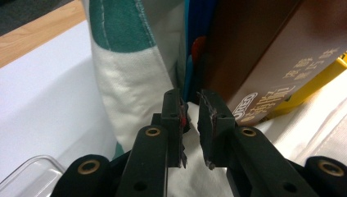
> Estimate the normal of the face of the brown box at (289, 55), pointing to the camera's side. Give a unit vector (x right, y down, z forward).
x=0.22, y=0.81, z=-0.55
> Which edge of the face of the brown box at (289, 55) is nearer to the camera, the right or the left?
The left edge.
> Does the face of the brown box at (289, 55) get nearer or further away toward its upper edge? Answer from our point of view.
Nearer.
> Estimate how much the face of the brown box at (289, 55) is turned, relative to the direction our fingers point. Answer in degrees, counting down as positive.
38
